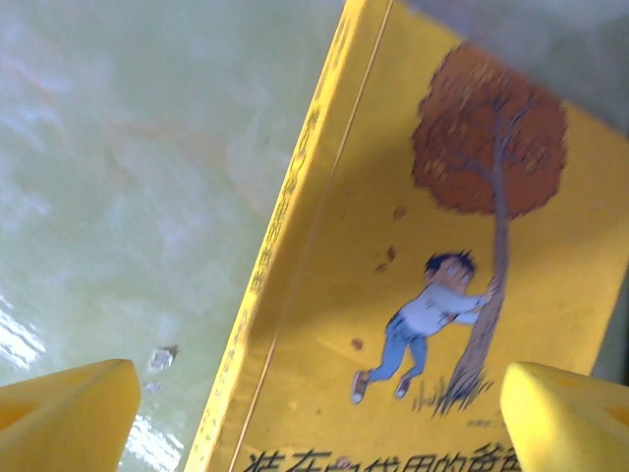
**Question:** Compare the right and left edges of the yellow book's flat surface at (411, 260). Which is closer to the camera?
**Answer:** left

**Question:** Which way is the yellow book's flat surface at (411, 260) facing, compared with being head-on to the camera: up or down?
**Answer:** down

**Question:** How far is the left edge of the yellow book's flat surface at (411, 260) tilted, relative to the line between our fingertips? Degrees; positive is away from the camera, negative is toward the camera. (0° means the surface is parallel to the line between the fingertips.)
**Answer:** -20

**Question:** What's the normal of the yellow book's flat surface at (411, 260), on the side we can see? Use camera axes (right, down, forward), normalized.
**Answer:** x=0.32, y=0.14, z=-0.94

